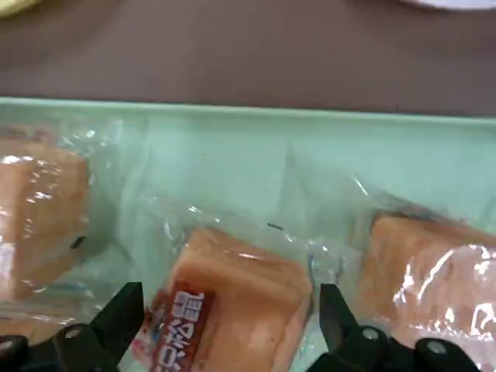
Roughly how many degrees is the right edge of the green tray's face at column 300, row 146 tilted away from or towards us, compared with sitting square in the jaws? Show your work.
Normal (right, down, forward): (0.01, 0.14, -0.99)
Line between the fingertips: (1.00, 0.00, -0.02)
Result: away from us by 2°
